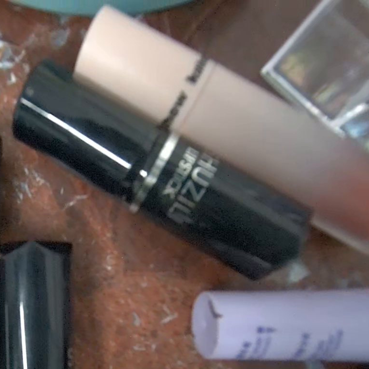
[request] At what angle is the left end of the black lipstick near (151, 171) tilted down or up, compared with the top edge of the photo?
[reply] Up by 31°.
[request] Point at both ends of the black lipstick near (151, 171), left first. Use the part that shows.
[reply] (20, 94) and (295, 257)
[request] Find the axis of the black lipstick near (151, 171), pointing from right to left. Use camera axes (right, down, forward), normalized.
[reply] [-0.85, -0.52, -0.12]
